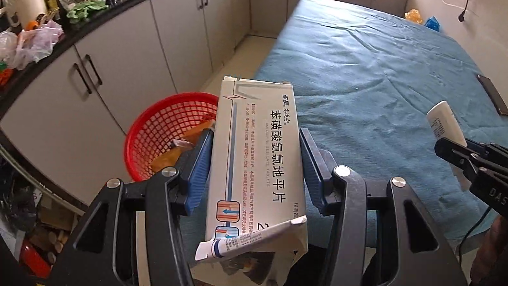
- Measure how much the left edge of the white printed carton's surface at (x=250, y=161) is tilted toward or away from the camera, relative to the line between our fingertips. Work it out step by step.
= Normal (right, down, forward): (0.07, -0.38, -0.92)
Line between the fingertips: (1.00, 0.00, 0.00)
Result: Toward the camera by 4 degrees.
